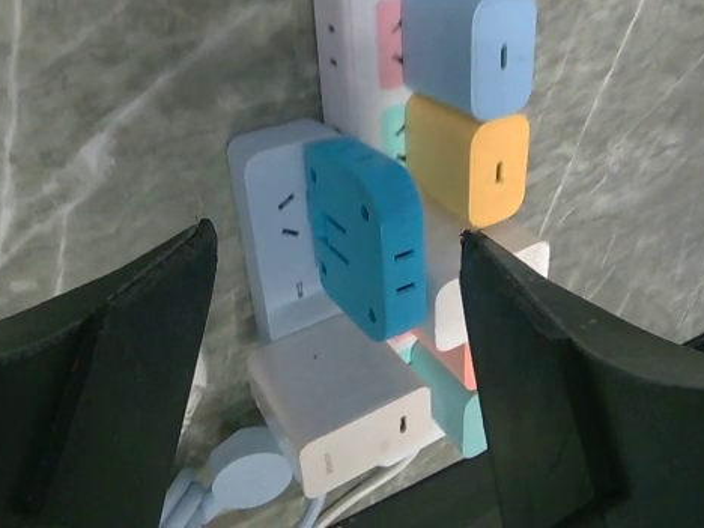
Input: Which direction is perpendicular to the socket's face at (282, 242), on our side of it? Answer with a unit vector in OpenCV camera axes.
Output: (0.42, 0.47, -0.77)
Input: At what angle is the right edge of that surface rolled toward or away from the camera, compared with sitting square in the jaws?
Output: Away from the camera by 26°.
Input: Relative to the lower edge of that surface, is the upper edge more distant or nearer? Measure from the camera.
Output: Nearer.
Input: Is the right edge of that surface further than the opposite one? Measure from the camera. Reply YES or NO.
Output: YES
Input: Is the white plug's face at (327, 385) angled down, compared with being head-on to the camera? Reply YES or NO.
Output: NO
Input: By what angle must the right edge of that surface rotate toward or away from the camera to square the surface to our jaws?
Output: Turn it away from the camera by 6°.
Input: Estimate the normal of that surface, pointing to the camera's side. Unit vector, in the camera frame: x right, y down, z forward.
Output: (-0.10, -0.81, -0.58)
